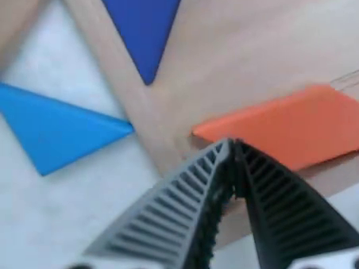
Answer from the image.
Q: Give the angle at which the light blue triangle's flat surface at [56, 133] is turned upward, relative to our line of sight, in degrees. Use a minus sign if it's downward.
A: -17
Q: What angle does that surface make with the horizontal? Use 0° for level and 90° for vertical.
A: 2°
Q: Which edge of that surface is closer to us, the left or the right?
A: Right
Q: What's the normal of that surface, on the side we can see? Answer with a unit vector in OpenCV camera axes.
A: [-0.17, 0.28, -0.94]
